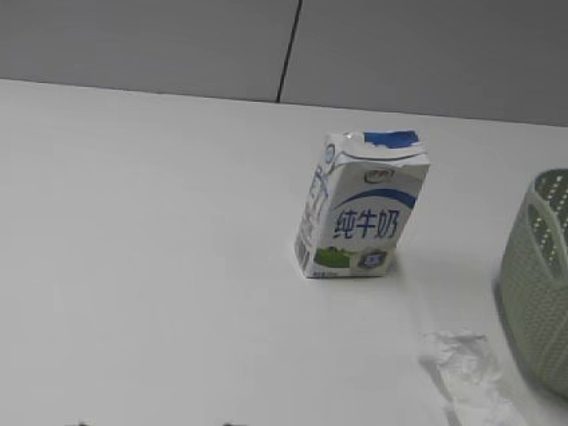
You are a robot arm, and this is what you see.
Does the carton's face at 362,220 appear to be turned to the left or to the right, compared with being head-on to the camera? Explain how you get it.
Normal (right, down, forward): x=0.22, y=0.61, z=-0.76
Result: right
